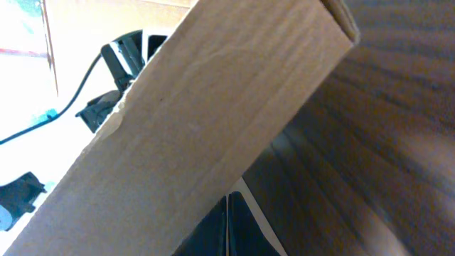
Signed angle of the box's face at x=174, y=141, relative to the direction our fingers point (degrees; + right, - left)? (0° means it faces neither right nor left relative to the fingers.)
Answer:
11
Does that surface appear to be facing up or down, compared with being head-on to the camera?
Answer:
Down.
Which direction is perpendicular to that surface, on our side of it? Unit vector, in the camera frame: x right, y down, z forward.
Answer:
[0.19, 0.33, -0.93]
